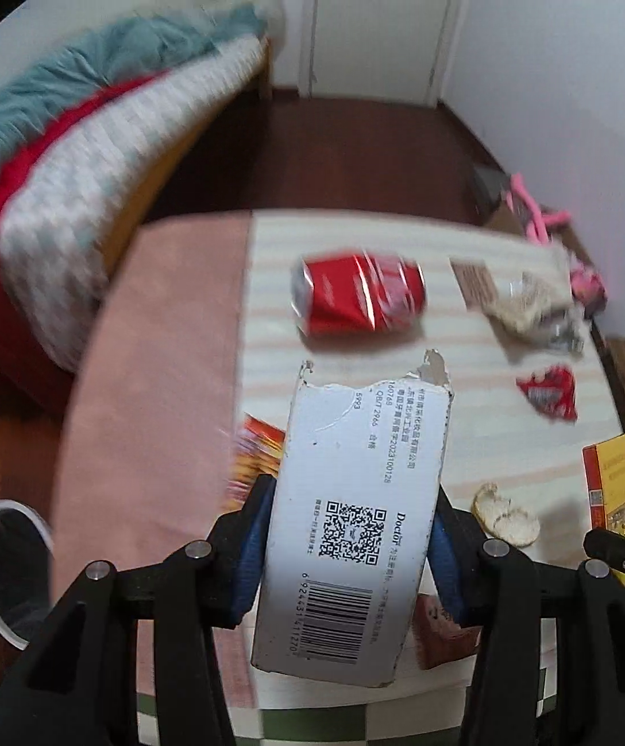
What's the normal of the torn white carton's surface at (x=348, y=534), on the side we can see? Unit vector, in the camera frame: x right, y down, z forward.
[-0.10, -0.26, -0.96]
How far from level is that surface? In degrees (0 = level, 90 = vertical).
15 degrees.
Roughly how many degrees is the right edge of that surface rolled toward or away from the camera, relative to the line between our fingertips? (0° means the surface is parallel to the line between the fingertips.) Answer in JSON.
{"direction": "toward", "degrees": 1}
